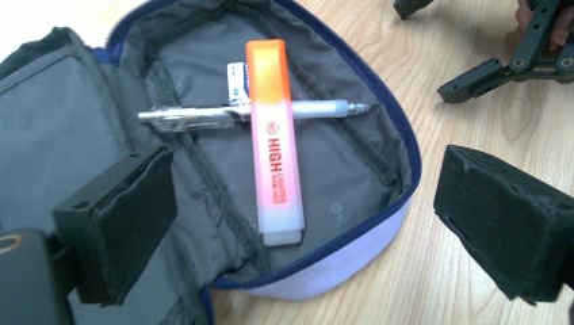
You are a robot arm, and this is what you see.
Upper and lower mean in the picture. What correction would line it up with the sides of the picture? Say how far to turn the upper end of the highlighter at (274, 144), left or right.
Turn it 6 degrees right
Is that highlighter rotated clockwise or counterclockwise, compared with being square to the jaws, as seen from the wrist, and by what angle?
7 degrees counterclockwise
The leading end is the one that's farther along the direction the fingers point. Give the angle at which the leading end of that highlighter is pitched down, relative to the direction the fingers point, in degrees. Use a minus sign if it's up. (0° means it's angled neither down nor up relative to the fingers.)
-61
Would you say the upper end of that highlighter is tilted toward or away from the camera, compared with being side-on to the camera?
Away
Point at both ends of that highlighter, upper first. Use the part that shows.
(264, 40) and (284, 244)
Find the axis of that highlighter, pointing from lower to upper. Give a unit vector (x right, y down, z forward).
[-0.10, -0.97, 0.20]
